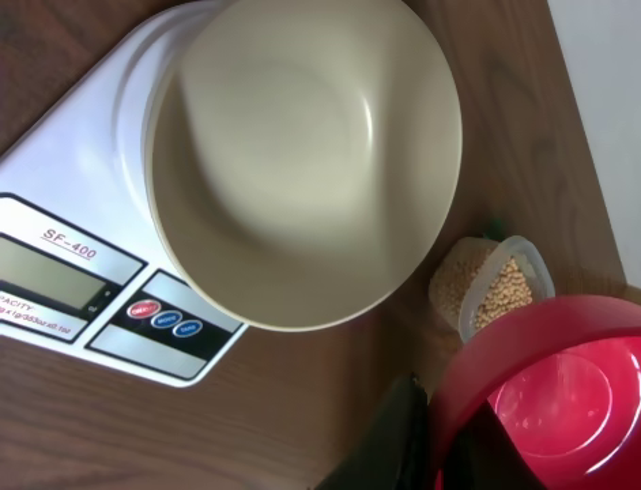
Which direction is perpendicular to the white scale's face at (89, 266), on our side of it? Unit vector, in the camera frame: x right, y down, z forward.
x=0.47, y=0.39, z=-0.79
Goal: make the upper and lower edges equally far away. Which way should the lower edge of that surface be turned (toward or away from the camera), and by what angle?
Turn it toward the camera by 25°.
